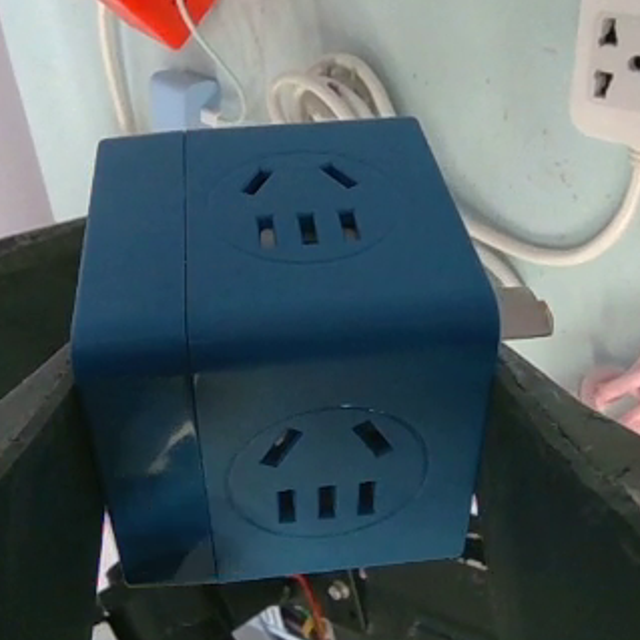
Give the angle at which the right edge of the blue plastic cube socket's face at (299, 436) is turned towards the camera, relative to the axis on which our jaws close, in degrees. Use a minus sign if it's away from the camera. -6
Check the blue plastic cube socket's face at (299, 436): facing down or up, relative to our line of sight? Down.
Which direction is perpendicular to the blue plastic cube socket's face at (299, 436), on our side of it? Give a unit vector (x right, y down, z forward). [0.12, 0.63, -0.77]
